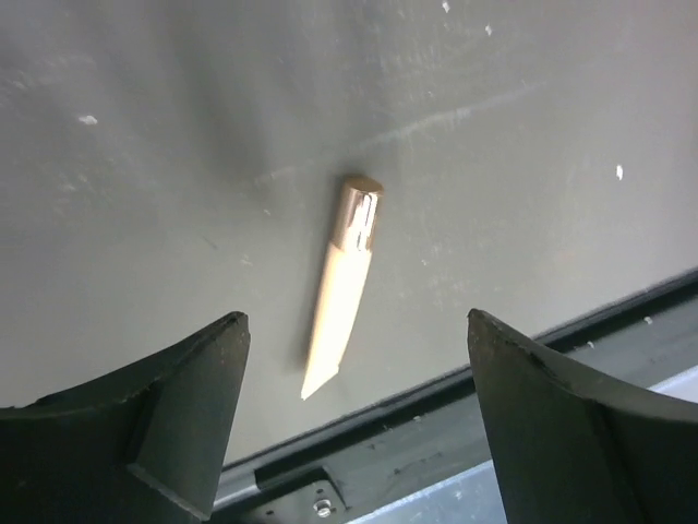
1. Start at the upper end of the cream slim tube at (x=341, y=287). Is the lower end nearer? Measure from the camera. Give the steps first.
Ends: lower (x=314, y=401); upper (x=367, y=177)
Axis, upper to lower (right, down, forward): x=-0.19, y=0.80, z=0.57
Result: No.
